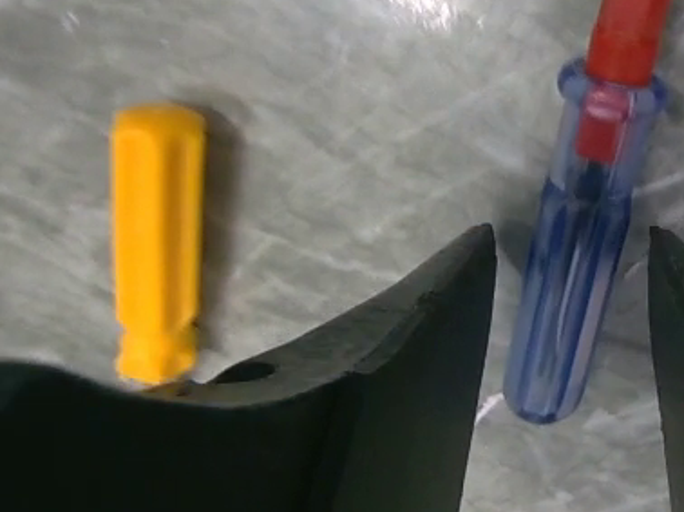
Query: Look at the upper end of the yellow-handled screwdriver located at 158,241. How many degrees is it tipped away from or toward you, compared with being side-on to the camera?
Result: Toward me by 36 degrees
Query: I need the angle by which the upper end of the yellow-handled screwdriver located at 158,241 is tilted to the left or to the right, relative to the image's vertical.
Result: To the left by 2 degrees
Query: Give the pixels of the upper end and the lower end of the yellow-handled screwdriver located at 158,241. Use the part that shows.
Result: 154,103 and 162,382
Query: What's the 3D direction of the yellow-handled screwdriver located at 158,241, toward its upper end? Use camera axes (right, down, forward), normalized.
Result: (0.06, -0.81, -0.58)
